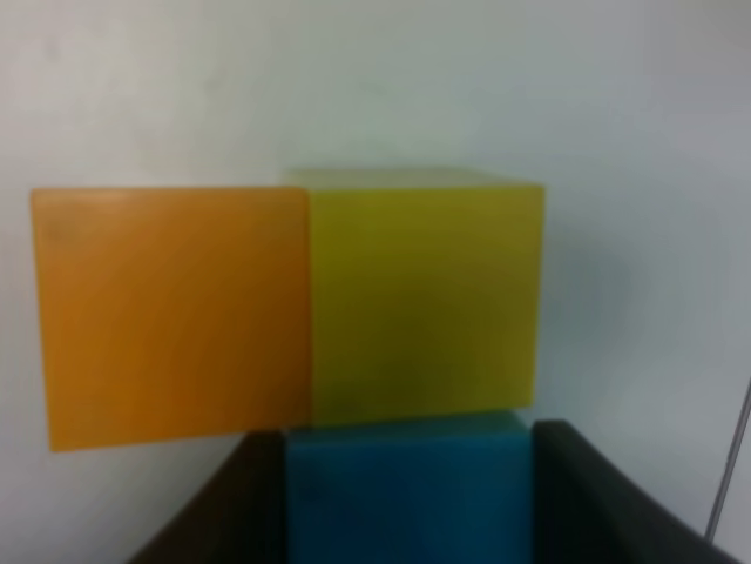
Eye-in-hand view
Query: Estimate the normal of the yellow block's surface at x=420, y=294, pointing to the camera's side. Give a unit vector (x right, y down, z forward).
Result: [0.24, 0.18, -0.95]
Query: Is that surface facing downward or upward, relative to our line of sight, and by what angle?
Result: 12° down
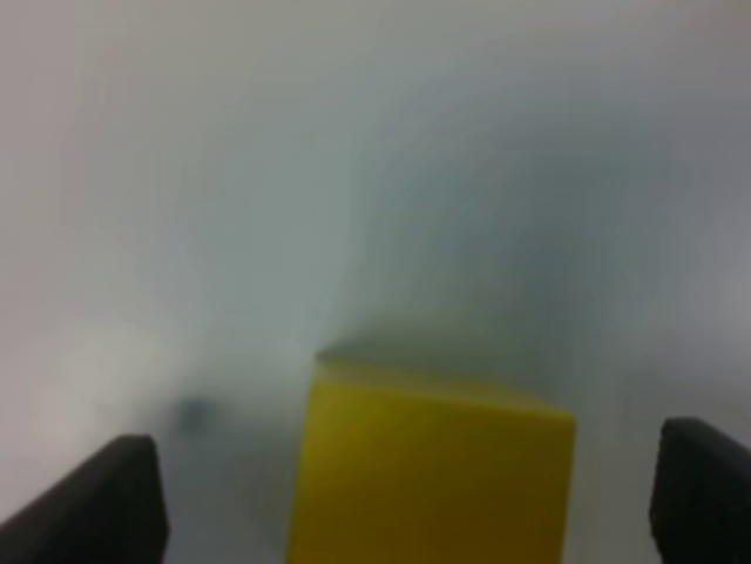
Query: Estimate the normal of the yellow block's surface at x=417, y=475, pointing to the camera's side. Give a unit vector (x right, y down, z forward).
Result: [0.10, -0.09, -0.99]
